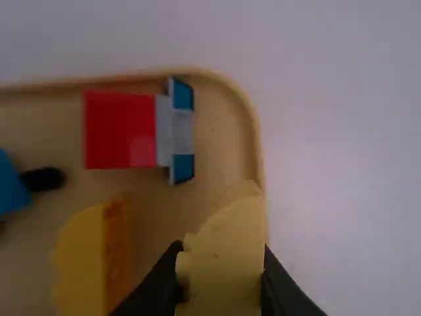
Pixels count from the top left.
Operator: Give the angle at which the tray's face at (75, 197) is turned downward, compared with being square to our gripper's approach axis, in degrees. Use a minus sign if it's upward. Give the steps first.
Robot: Normal (right, down, forward): x=-0.02, y=0.04, z=-1.00
Fingers: x=0.02, y=-0.43, z=0.90
Result: -23
